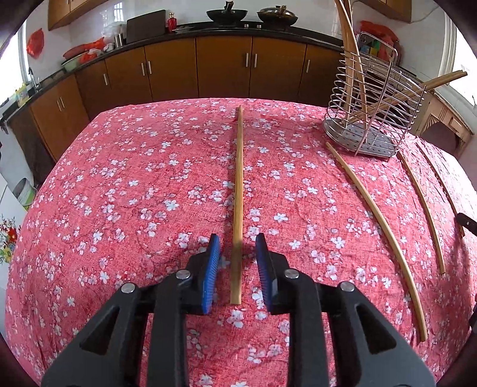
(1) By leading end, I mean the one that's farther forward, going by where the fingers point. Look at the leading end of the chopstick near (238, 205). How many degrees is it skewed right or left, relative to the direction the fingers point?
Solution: 2° right
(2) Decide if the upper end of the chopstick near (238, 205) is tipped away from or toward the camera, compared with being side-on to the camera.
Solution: away
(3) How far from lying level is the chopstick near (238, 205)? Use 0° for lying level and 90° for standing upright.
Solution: 0°
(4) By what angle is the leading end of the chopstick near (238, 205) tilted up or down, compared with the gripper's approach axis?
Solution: 36° up
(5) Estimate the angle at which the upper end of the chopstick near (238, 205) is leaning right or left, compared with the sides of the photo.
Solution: 2° right
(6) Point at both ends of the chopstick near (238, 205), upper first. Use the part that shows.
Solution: (241, 105) and (235, 305)
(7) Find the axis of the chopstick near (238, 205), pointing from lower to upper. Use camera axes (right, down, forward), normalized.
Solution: x=0.02, y=-0.78, z=0.62
